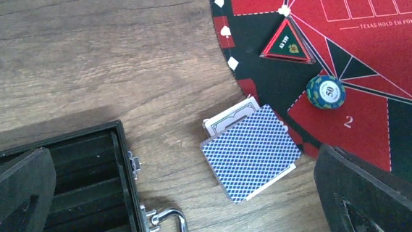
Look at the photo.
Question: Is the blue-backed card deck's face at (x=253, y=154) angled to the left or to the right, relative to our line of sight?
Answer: To the right

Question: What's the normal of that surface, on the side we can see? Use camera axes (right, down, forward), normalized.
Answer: x=0.15, y=-0.09, z=-0.98

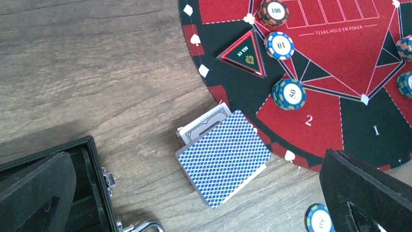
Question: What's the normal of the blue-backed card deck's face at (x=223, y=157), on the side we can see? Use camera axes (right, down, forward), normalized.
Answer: x=0.27, y=-0.10, z=-0.96

